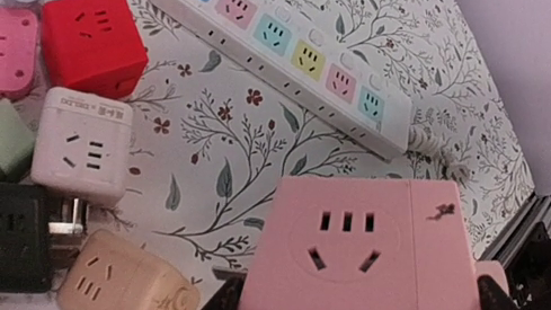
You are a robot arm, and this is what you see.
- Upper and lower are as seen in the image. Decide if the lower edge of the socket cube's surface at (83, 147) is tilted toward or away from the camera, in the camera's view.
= toward
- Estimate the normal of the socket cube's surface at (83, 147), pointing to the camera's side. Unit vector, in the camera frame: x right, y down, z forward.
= (0.52, -0.24, -0.82)
